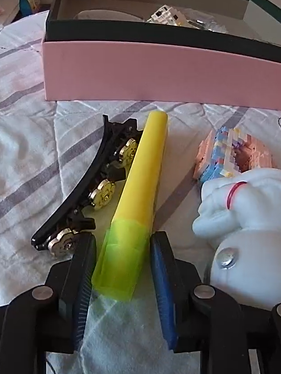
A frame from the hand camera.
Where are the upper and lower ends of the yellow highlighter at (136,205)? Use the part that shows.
(161,111) and (110,298)

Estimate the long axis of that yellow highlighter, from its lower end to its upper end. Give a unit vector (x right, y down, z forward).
x=0.21, y=-0.78, z=0.58

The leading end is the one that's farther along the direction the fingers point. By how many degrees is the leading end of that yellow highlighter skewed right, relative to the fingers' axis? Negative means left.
18

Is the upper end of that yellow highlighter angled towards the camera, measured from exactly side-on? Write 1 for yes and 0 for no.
0

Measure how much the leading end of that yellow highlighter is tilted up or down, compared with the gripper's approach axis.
35 degrees up

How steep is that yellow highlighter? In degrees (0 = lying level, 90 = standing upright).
1 degree

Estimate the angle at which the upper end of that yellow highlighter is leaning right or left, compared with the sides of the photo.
15 degrees right

